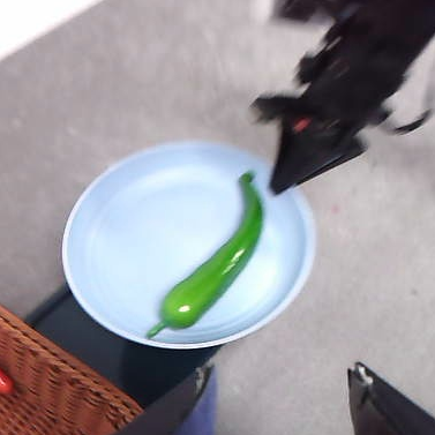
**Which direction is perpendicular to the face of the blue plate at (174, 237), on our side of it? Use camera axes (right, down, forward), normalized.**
[0.01, -0.57, -0.82]

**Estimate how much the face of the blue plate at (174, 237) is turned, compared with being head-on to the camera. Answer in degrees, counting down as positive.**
-32

